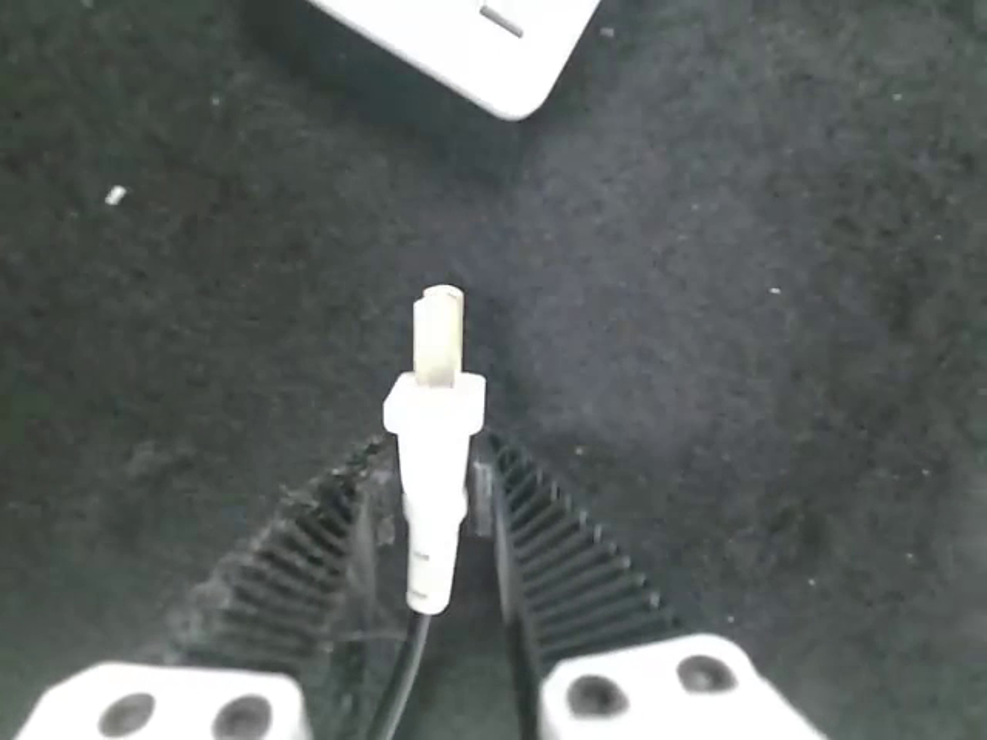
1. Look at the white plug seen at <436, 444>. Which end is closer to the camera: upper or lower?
upper
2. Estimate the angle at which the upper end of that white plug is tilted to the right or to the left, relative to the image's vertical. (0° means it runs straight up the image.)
3° right
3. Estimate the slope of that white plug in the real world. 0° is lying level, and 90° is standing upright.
7°
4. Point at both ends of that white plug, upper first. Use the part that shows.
<444, 285> and <428, 614>
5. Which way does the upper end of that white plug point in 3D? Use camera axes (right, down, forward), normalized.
[0.07, -0.91, -0.41]
